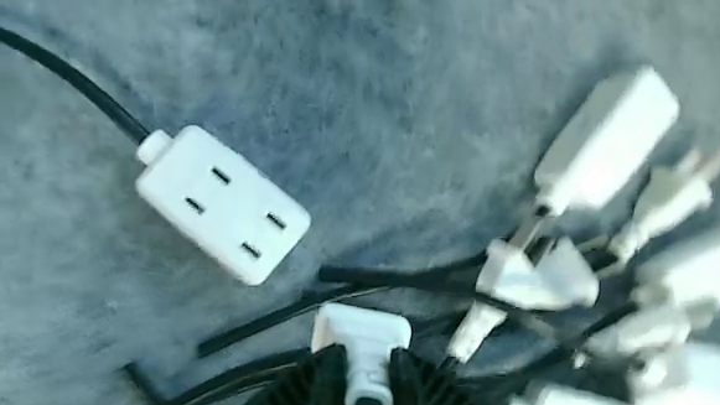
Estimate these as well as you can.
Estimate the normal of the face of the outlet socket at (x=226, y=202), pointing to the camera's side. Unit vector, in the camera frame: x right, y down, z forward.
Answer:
(0.13, -0.11, -0.98)
